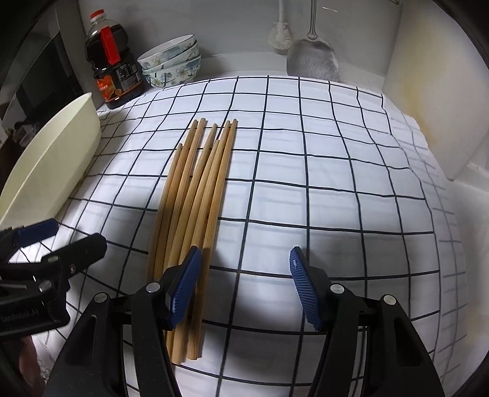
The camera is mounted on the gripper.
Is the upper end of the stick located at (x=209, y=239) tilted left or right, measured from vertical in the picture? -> right
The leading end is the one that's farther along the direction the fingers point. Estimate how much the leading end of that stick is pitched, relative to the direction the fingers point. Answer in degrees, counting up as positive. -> 45
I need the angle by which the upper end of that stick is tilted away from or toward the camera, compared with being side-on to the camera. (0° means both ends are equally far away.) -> 30 deg away from the camera
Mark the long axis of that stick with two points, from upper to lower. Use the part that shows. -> (x=235, y=119) and (x=192, y=359)
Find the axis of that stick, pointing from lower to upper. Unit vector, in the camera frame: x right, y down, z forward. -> [0.10, -0.83, 0.55]
